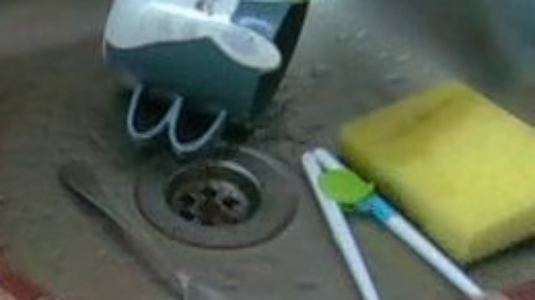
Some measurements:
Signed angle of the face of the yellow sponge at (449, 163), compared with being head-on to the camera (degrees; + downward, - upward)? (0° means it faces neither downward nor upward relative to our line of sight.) -42
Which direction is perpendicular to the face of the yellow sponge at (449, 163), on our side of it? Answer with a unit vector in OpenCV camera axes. [-0.12, -0.68, -0.72]
